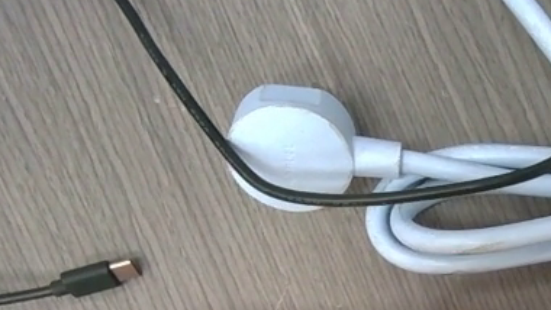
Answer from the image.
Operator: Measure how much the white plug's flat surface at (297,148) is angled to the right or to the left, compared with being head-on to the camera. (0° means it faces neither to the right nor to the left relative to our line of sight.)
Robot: 6° left.
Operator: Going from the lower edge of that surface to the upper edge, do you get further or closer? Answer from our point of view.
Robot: Closer.
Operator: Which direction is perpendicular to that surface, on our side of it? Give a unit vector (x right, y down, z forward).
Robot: x=-0.11, y=0.44, z=-0.89
